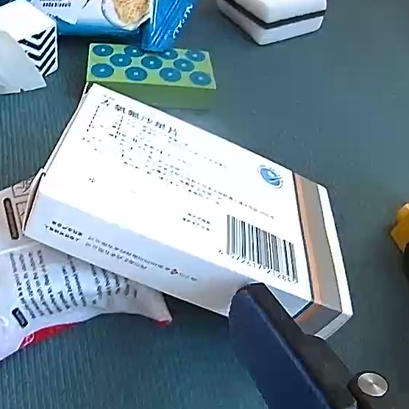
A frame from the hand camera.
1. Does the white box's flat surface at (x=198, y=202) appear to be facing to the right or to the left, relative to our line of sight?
Right.
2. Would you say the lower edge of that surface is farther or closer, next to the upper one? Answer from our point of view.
Closer.
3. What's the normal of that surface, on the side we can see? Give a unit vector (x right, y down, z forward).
(0.46, -0.60, -0.65)
